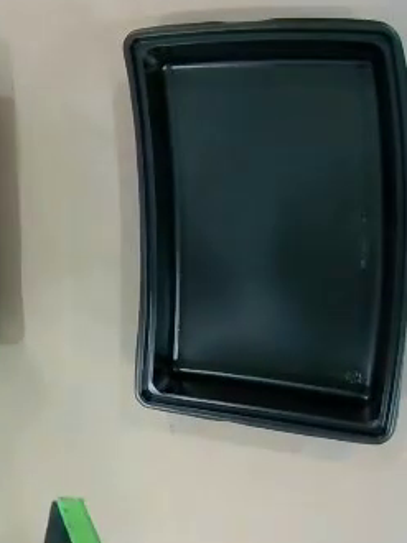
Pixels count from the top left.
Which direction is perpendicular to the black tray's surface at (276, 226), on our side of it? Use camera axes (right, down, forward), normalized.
x=-0.19, y=0.13, z=-0.97

